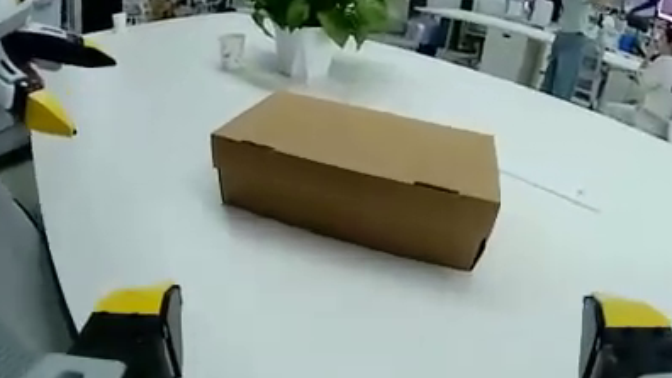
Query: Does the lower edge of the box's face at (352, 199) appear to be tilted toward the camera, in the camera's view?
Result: nope
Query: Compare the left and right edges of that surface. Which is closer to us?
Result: right
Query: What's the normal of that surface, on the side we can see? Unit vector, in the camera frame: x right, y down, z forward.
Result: [-0.35, 0.53, -0.77]
